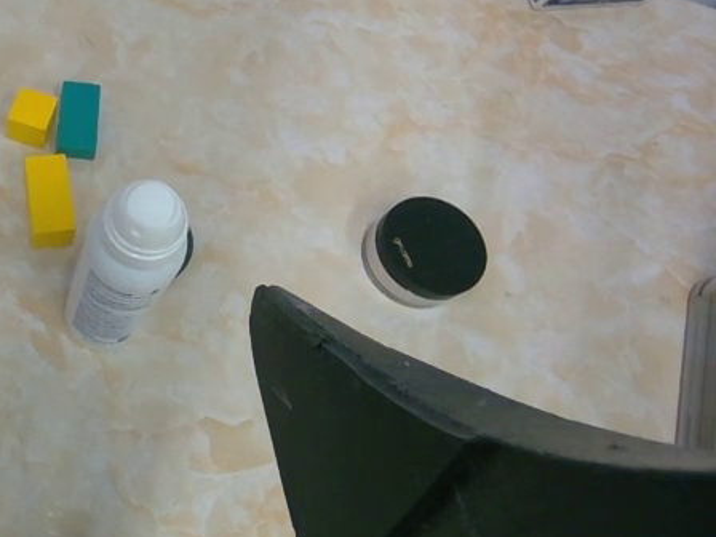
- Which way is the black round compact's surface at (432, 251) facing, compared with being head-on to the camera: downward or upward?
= Up.
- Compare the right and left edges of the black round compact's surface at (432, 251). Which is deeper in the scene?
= Right.
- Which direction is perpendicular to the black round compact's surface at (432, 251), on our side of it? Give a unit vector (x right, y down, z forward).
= x=0.42, y=-0.30, z=-0.86
